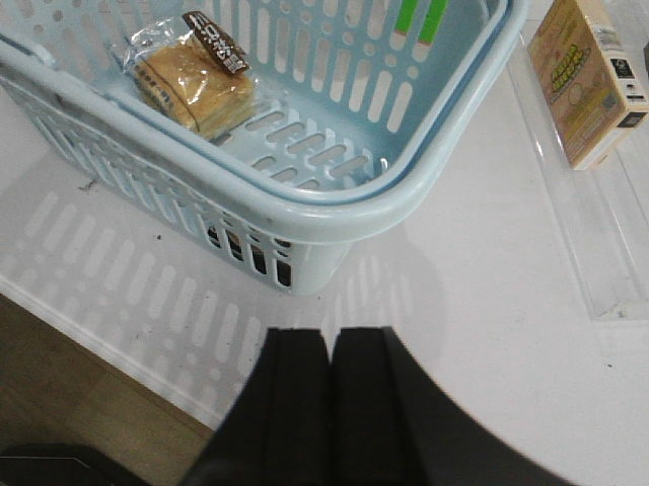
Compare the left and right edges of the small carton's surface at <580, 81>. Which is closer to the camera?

The right edge

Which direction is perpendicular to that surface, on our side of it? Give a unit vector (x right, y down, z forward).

x=-0.99, y=0.02, z=-0.14

